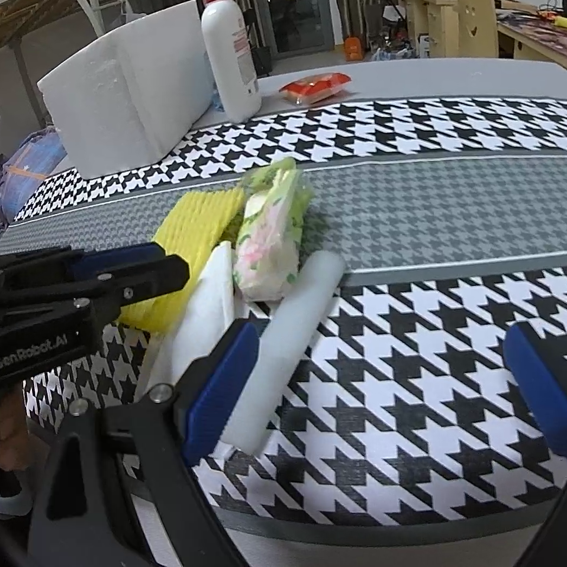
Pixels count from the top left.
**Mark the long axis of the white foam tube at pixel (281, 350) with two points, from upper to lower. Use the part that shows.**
(331, 251) and (236, 449)

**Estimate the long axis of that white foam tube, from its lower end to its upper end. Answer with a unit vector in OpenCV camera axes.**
(0.45, -0.80, 0.40)

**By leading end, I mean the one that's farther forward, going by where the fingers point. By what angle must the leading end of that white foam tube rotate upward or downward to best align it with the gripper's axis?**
turn it 34° down

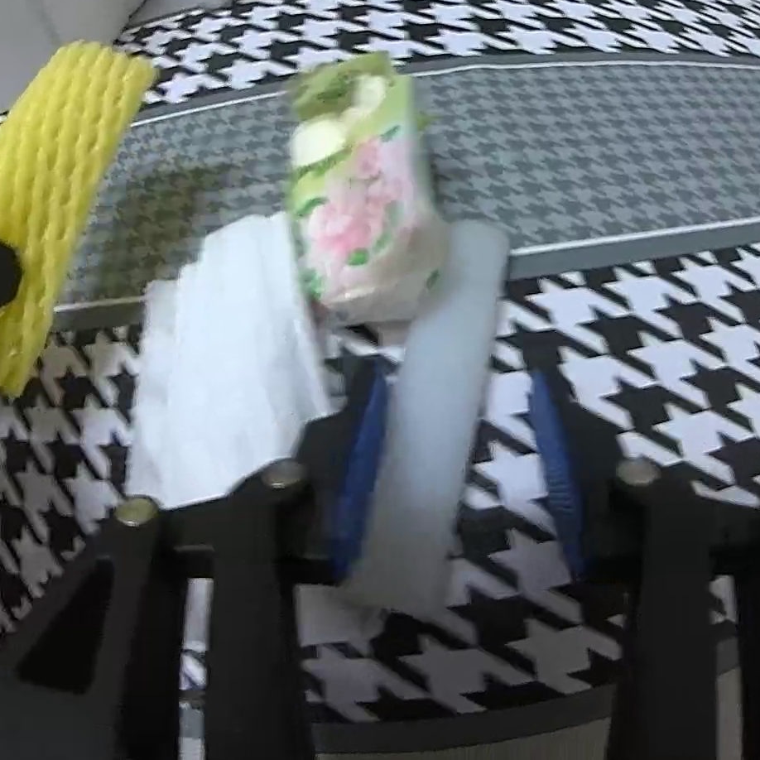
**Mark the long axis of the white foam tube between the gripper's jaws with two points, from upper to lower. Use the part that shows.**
(482, 221) and (386, 610)

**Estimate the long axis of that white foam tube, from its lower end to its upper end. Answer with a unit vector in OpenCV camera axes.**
(0.28, -0.91, 0.29)

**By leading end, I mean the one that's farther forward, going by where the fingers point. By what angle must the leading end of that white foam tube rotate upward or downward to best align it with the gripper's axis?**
turn it 40° down

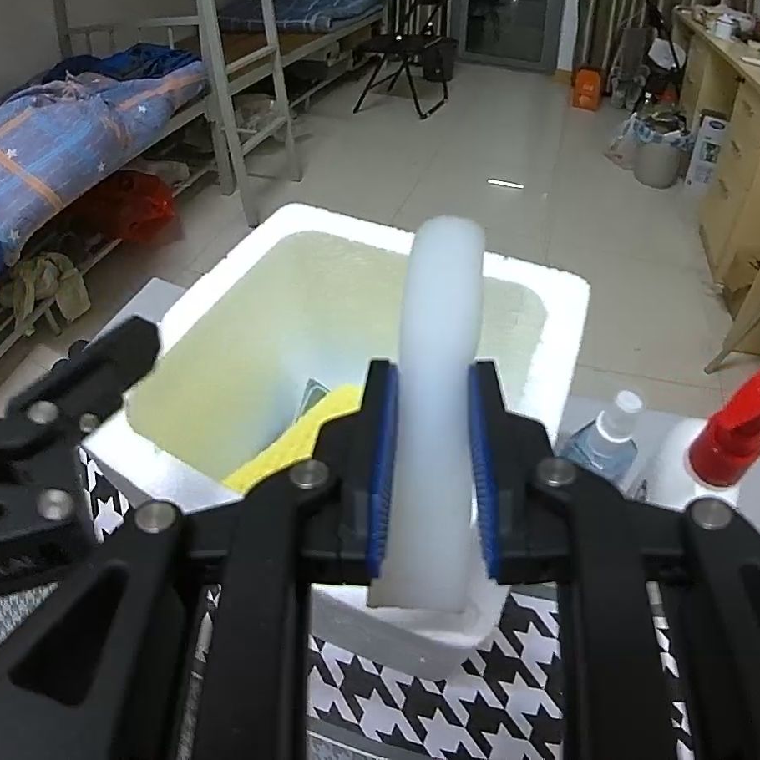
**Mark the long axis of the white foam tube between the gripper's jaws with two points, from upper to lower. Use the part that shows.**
(445, 216) and (425, 611)

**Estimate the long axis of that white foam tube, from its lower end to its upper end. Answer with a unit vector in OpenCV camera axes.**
(0.09, -0.95, 0.29)

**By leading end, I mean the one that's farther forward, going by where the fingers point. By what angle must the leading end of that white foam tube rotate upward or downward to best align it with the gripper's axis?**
turn it 42° down

